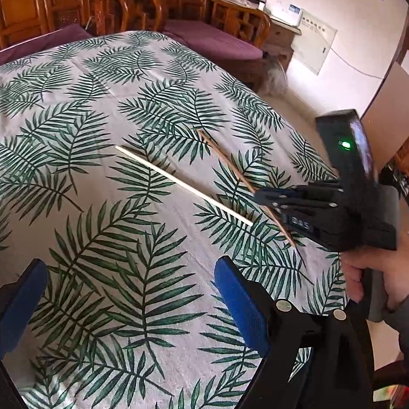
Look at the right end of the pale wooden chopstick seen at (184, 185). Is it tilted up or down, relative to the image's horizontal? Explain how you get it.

Ends: right (251, 226); left (114, 146)
Result: Down

